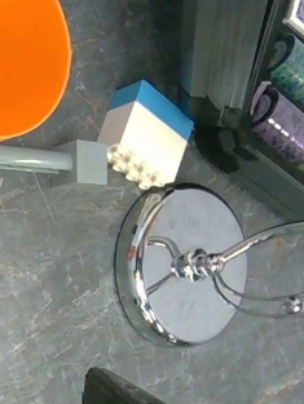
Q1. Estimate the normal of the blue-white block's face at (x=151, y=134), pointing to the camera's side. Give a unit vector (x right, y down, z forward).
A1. [0.71, -0.08, -0.70]

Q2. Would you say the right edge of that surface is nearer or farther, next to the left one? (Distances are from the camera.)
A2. farther

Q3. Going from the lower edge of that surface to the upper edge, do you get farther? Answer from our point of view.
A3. yes

